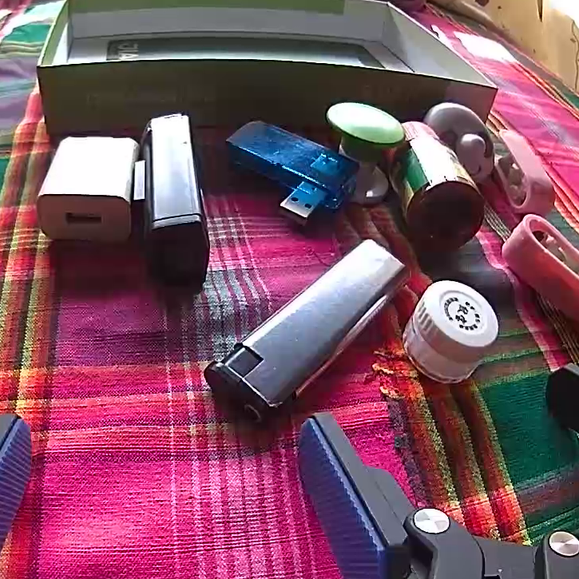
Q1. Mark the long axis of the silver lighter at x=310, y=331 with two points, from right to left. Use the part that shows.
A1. x=393, y=253 and x=224, y=406

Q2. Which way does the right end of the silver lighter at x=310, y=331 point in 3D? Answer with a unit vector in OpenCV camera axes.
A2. [0.63, -0.49, 0.60]

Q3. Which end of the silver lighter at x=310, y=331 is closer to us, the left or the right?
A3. Left

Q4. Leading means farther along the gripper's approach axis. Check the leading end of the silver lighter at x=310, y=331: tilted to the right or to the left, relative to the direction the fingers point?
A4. Right

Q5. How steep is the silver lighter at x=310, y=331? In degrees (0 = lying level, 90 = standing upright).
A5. 0 degrees

